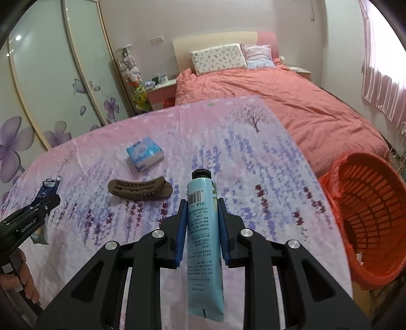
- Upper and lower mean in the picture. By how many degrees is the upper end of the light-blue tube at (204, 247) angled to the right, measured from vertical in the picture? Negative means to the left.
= -1
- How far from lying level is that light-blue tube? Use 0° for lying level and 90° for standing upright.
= 11°
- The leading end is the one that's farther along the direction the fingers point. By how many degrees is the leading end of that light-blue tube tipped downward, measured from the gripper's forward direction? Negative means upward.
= -41
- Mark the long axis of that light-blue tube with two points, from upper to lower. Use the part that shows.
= (204, 168) and (205, 323)
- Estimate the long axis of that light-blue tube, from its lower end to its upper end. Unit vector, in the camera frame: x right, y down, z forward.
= x=-0.01, y=-0.83, z=0.56
